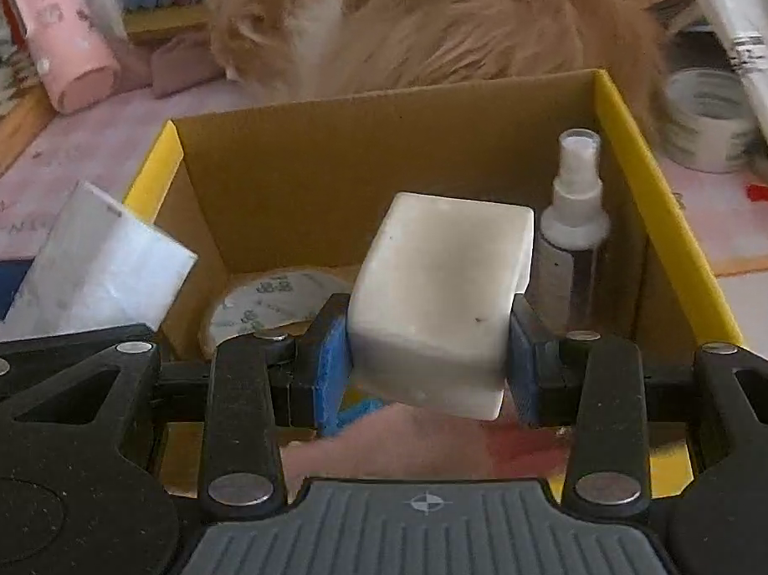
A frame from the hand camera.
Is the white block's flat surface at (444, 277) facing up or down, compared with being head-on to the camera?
Up.
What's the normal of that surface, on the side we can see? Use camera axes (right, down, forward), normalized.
[-0.14, -0.59, -0.80]
